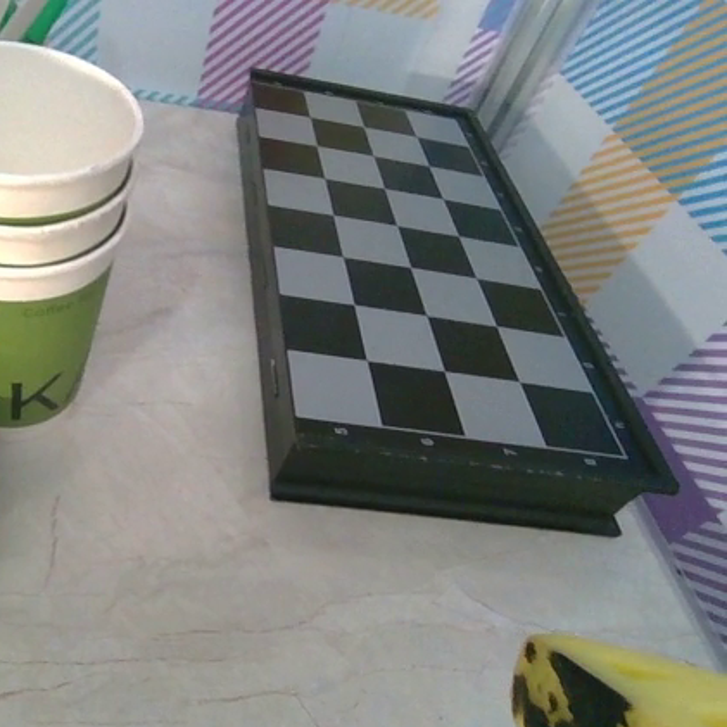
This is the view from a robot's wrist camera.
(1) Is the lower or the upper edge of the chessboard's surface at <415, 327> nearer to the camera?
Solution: The lower edge
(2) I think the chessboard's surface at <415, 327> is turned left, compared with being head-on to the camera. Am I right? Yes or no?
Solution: No
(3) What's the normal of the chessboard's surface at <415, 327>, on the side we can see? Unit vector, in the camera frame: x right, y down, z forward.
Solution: (0.37, -0.68, -0.64)
